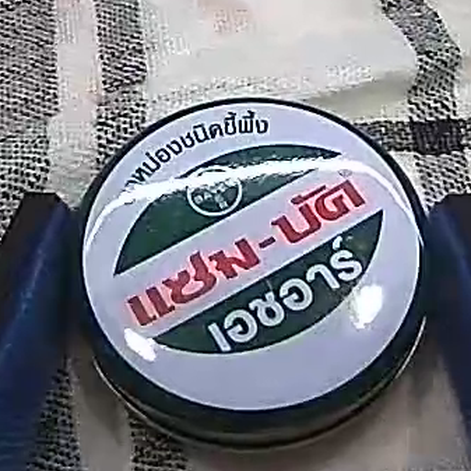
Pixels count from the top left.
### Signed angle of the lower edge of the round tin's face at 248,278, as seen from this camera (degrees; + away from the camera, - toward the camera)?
-20

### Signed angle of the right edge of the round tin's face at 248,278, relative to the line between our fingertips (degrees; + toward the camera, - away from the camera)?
3

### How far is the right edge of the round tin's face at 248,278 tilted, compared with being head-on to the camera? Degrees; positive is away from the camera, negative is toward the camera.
-3

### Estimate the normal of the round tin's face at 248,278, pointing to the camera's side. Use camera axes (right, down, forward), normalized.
x=-0.06, y=-0.39, z=-0.92

